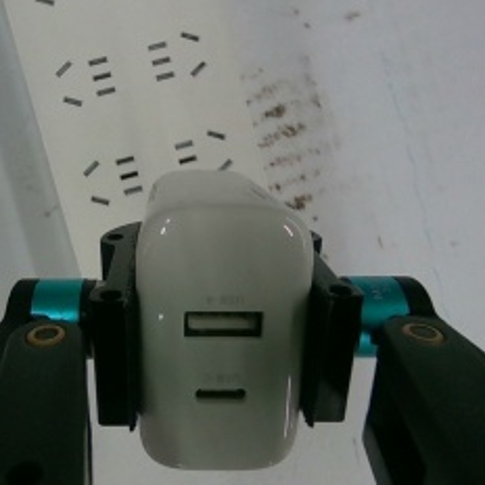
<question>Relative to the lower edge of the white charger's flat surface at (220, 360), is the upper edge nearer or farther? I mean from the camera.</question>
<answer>Nearer</answer>
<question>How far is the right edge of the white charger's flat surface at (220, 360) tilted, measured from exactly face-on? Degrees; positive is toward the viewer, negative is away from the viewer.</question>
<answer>-8</answer>
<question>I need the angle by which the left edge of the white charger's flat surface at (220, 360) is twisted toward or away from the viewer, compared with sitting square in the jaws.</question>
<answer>Away from the viewer by 1 degree</answer>
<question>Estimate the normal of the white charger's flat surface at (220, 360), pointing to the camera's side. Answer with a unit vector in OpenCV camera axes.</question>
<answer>[0.17, 0.25, -0.95]</answer>
